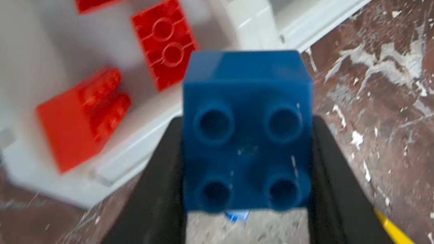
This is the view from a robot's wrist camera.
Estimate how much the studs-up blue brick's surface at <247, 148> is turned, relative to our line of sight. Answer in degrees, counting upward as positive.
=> -33
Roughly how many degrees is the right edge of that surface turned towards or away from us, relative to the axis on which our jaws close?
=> 2 degrees towards
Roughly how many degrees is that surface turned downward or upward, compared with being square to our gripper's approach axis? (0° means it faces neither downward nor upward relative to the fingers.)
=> 23 degrees up
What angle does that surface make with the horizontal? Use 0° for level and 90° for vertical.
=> 19 degrees
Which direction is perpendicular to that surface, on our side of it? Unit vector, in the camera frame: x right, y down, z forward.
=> (-0.11, 0.49, -0.86)
